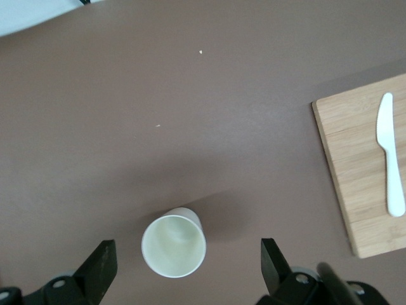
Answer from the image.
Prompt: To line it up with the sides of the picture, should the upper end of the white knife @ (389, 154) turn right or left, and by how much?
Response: Turn it 7° right

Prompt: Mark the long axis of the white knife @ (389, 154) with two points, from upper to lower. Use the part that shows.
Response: (382, 93) and (396, 216)

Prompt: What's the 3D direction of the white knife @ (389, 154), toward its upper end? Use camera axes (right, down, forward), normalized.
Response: x=-0.12, y=-0.99, z=0.00

